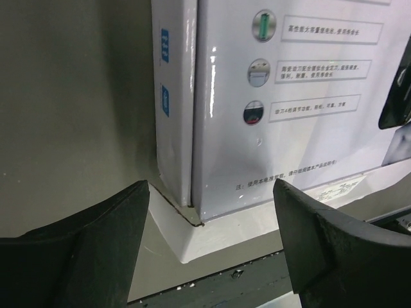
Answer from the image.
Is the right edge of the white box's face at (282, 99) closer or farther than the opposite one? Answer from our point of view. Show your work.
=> Normal (right, down, forward): (0.42, 0.44, -0.80)
Result: Farther
